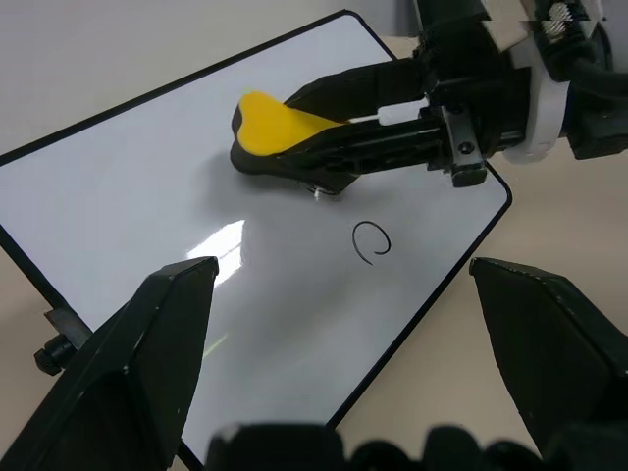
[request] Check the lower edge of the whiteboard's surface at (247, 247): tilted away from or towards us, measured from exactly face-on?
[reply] towards
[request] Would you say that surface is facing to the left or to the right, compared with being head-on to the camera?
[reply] right
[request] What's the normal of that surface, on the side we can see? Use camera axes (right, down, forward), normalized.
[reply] [0.38, -0.35, -0.86]
